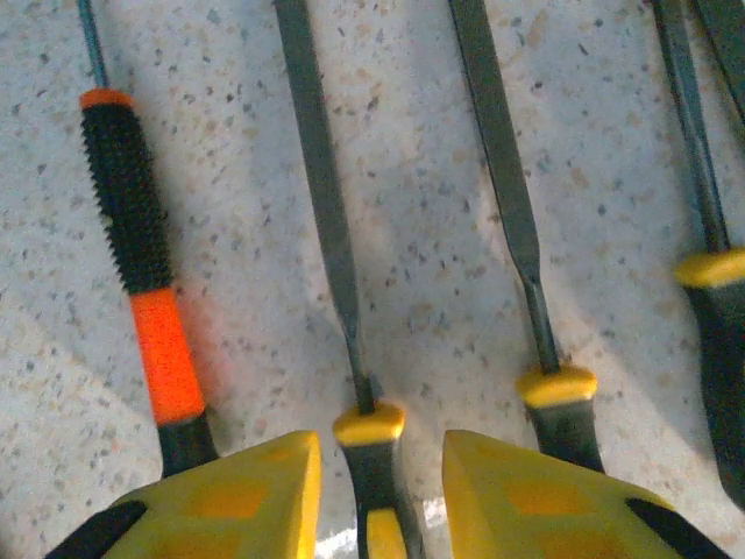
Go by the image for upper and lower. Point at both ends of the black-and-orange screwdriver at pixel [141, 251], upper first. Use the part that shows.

[81, 0] and [194, 466]

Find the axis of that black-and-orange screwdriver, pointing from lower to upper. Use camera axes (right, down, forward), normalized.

x=-0.19, y=-0.98, z=-0.09

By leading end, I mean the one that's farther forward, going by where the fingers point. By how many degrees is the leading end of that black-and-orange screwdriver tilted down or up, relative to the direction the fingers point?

70 degrees up

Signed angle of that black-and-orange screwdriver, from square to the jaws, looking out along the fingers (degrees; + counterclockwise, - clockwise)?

11

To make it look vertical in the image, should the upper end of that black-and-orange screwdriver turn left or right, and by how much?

Turn it 14 degrees right

